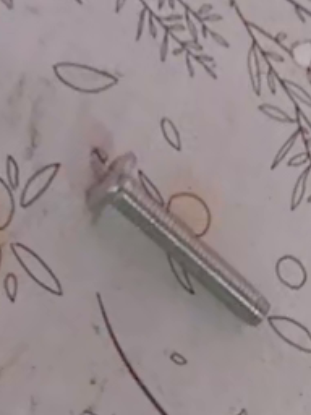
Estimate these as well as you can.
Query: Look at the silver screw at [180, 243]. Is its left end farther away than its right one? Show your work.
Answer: Ends: left [94, 164]; right [264, 320]
Axis, right to left (right, down, forward): x=-0.75, y=-0.64, z=-0.15
Result: No
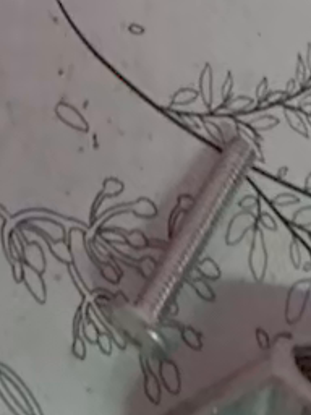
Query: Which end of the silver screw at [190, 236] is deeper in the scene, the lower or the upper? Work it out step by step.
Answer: Ends: upper [244, 132]; lower [132, 347]
Axis, lower to upper (right, down, forward): x=0.51, y=-0.79, z=0.34
Result: Upper
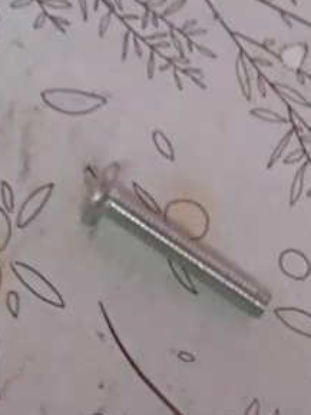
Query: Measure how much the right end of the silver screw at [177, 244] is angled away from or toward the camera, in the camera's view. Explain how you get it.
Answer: Ends: right [266, 310]; left [83, 175]
Axis, left to right (right, down, forward): x=0.82, y=0.56, z=-0.10
Result: 4° toward
